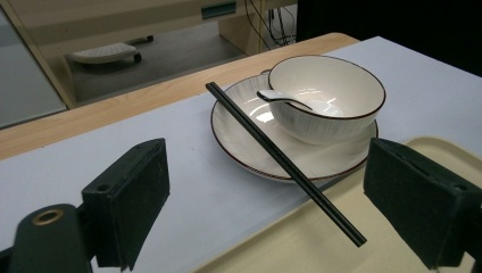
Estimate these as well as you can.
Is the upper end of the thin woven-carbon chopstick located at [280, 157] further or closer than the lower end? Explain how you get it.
Ends: upper [208, 82]; lower [362, 244]
Axis, lower to upper (right, down, forward): (-0.53, -0.60, 0.60)
Result: further
